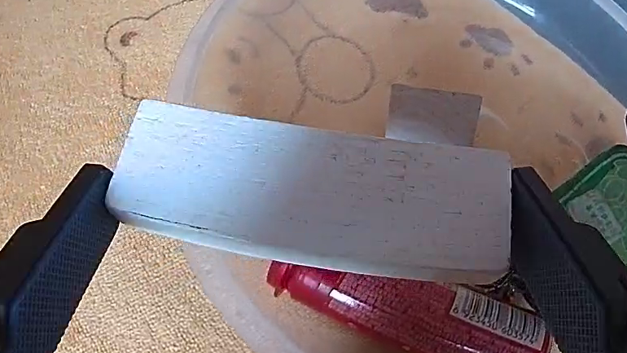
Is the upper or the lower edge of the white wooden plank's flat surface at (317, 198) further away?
upper
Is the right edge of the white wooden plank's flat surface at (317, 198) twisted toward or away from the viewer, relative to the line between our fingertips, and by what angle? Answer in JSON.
{"direction": "toward", "degrees": 1}
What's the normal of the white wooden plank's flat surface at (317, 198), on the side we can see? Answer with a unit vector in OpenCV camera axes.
(0.01, -0.37, -0.93)
